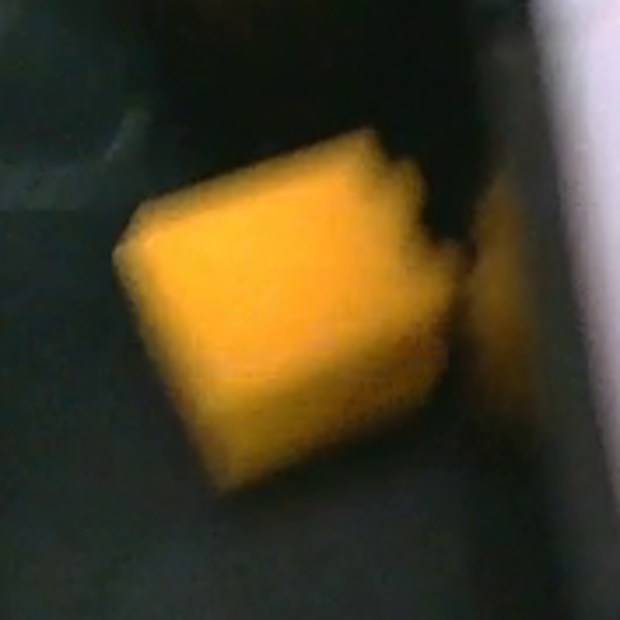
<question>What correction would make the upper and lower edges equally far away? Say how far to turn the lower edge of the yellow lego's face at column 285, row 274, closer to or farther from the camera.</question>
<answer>turn it farther from the camera by 27 deg</answer>
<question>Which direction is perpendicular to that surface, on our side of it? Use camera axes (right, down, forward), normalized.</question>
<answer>(-0.01, -0.43, -0.90)</answer>
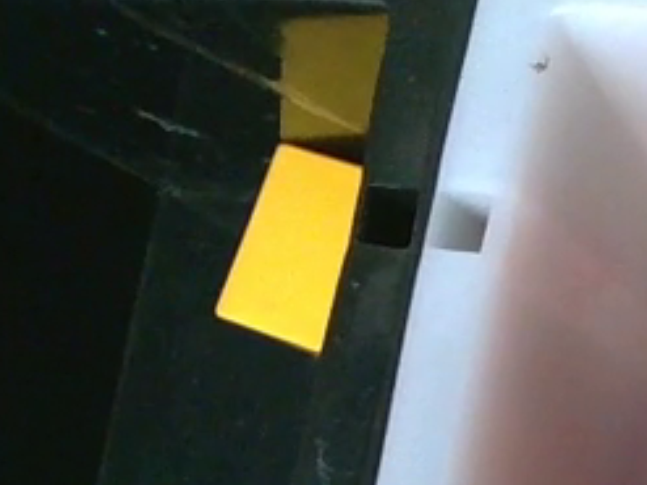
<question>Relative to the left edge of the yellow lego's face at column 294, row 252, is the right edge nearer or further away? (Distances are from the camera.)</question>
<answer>nearer</answer>
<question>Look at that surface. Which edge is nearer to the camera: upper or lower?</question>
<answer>lower</answer>
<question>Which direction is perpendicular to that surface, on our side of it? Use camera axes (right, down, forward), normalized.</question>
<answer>(-0.54, -0.31, -0.78)</answer>
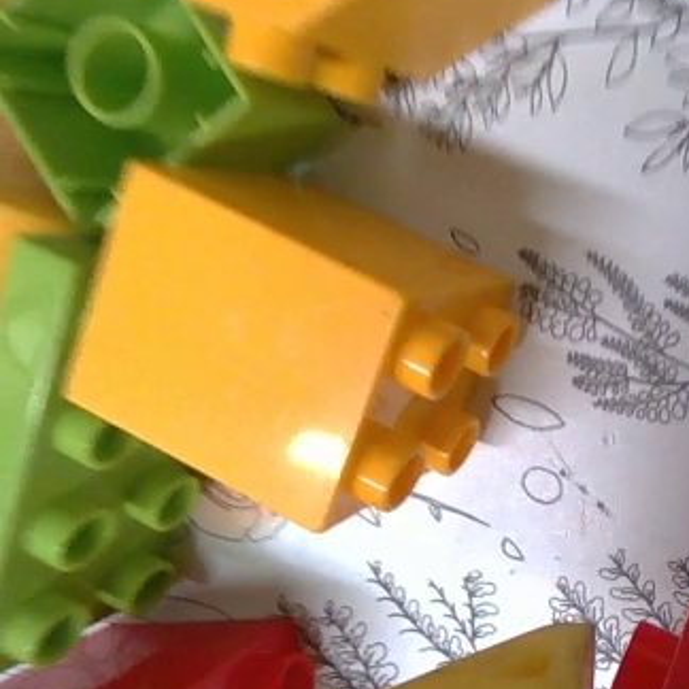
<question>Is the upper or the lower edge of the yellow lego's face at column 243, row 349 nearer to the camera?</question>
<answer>upper</answer>
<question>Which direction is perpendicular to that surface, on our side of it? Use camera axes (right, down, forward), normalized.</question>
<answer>(-0.54, 0.11, -0.83)</answer>
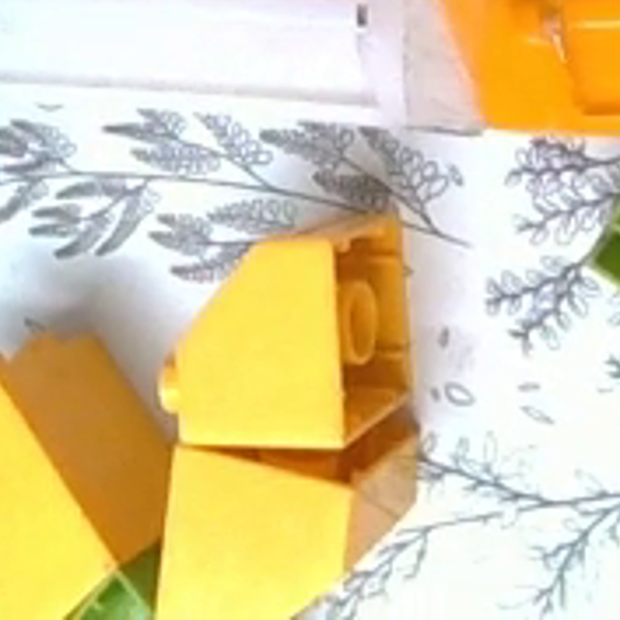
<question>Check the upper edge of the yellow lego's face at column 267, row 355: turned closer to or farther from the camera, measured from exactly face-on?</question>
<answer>closer</answer>
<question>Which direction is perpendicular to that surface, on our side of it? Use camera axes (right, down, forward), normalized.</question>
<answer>(-0.42, 0.17, -0.89)</answer>
